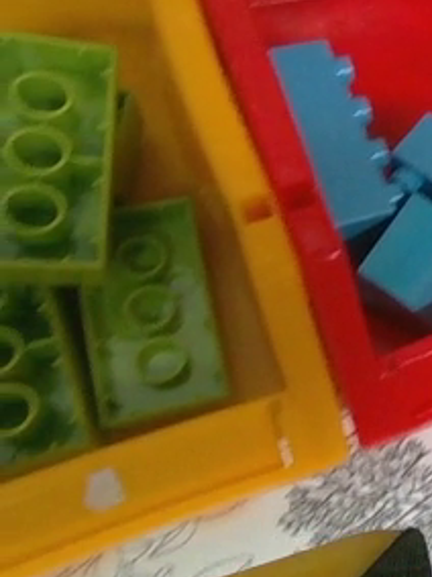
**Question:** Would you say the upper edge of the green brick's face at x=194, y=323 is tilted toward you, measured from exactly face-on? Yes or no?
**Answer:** No

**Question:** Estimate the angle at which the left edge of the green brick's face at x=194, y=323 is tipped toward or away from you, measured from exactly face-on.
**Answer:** Away from me by 5°

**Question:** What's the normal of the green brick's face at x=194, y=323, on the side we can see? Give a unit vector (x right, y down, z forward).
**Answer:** [-0.06, -0.31, -0.95]

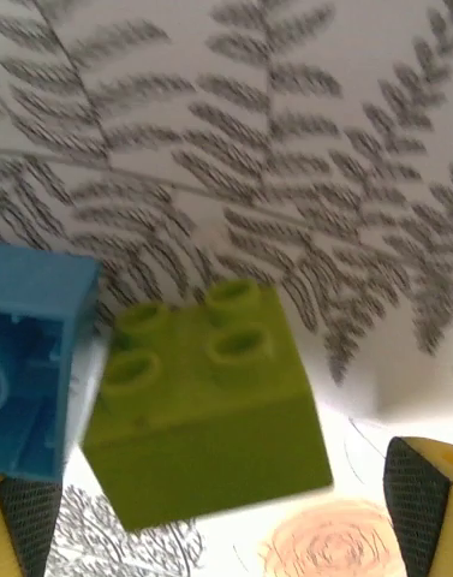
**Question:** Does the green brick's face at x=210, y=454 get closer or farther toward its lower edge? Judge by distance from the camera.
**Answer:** Farther

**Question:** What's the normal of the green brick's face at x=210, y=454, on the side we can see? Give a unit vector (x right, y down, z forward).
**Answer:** [0.06, 0.41, -0.91]

